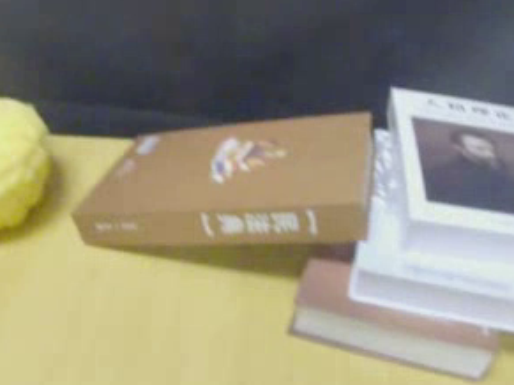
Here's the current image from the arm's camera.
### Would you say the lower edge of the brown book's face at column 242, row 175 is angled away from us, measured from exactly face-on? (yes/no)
No.

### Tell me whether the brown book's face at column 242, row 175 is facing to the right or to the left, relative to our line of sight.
Left.

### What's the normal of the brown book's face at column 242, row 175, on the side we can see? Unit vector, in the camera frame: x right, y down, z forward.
[-0.25, -0.83, -0.50]

